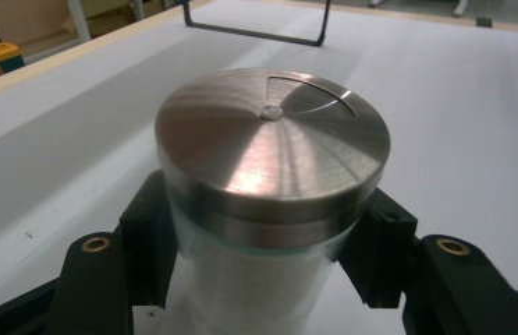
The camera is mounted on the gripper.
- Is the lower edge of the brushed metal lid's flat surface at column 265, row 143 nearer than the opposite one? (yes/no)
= yes
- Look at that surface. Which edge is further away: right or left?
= right
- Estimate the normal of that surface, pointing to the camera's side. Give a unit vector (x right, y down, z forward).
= x=0.09, y=-0.71, z=-0.70
